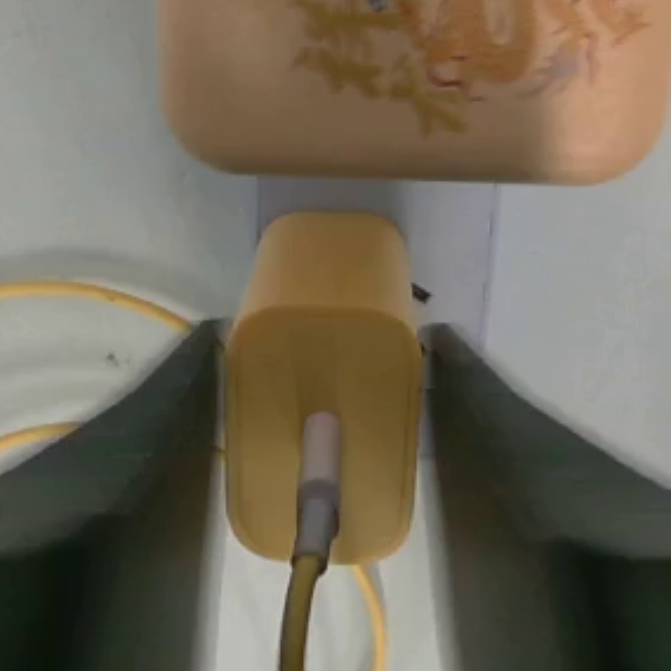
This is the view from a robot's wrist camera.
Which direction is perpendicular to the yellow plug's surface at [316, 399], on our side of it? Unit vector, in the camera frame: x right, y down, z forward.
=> x=-0.08, y=0.34, z=-0.94
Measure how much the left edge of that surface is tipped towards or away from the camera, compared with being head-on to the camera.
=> away by 6 deg
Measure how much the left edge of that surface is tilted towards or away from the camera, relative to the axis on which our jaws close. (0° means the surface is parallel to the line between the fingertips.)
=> away by 4 deg
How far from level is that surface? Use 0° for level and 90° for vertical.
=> 5 deg
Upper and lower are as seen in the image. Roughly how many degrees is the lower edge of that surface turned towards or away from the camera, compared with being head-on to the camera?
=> away by 24 deg
